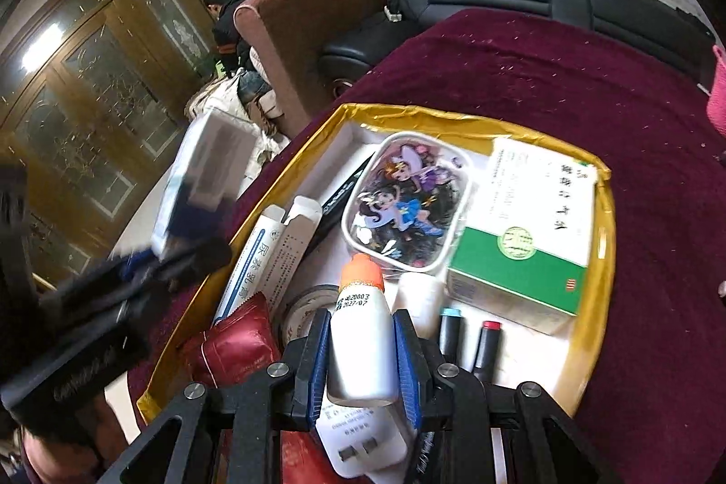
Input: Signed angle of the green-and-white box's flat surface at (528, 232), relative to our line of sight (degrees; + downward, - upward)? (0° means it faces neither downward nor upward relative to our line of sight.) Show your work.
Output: Normal (right, down, forward): [-0.31, -0.47, -0.82]
Result: -31
